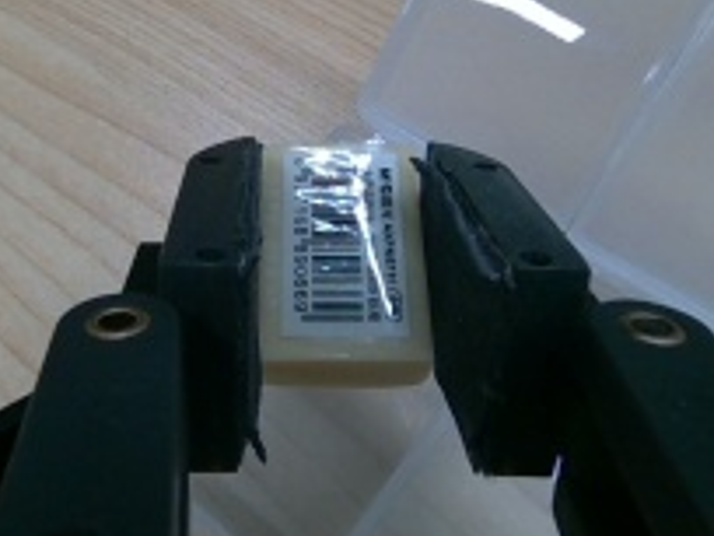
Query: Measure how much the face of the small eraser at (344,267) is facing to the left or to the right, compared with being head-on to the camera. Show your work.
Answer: Normal (right, down, forward): x=0.10, y=-0.39, z=-0.92
Result: 6° to the right.
